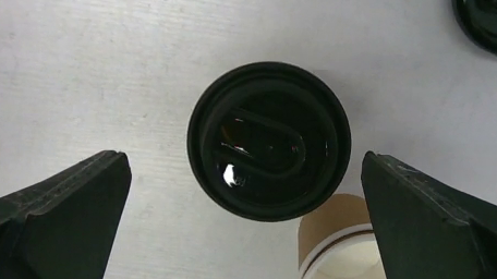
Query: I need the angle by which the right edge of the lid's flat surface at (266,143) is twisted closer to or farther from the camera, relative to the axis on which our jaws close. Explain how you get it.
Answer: Normal (right, down, forward): x=0.02, y=0.19, z=-0.98
Line between the fingertips: x=1.00, y=0.00, z=0.01
Result: 0 degrees
